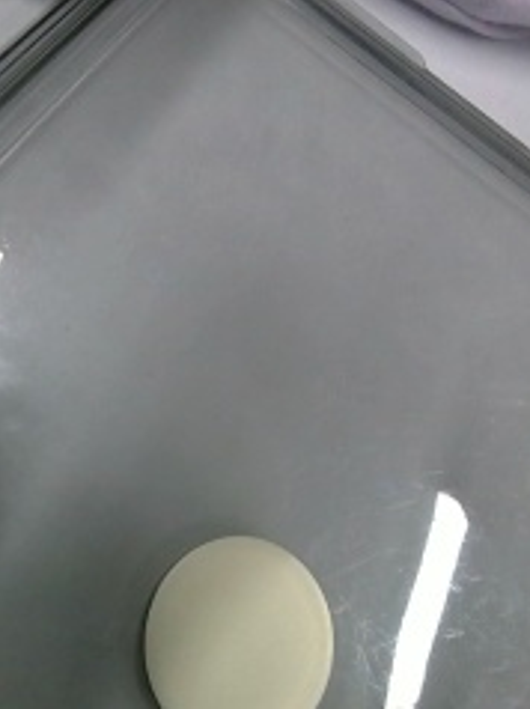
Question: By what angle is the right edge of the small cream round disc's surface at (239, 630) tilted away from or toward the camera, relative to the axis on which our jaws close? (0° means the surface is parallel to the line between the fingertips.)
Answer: Away from the camera by 19 degrees

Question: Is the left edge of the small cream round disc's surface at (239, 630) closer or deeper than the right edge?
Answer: Closer

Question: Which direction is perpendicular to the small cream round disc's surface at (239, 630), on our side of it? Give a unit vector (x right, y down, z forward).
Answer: (0.42, -0.31, -0.85)

